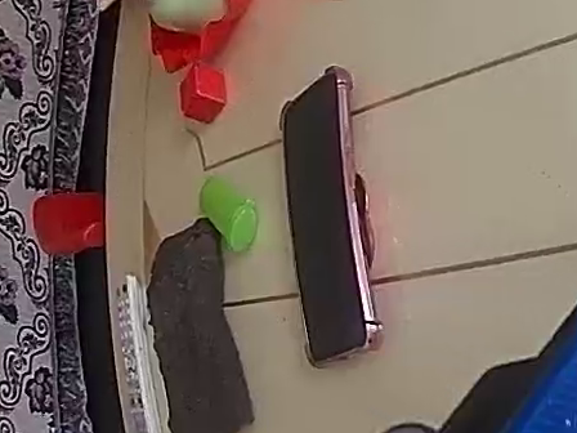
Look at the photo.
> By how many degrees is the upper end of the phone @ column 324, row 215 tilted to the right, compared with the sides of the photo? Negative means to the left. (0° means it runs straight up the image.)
-7
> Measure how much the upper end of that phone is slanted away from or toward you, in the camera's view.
17° away from me
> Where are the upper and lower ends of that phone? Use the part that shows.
column 311, row 68 and column 350, row 361
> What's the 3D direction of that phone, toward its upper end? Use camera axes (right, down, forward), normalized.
x=-0.09, y=-0.95, z=0.29
